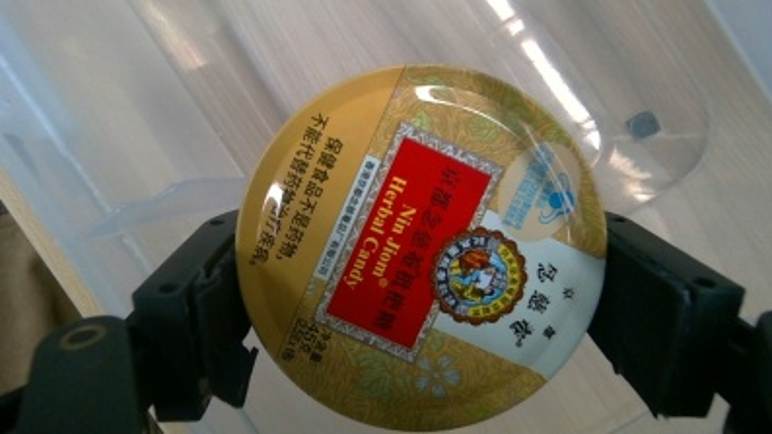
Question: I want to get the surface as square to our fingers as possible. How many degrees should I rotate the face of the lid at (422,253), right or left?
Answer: Turn it 2° right.

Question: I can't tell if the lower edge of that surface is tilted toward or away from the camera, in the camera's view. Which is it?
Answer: Away from the camera.

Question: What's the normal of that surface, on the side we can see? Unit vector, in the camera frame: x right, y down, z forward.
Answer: (0.01, 0.12, -0.99)

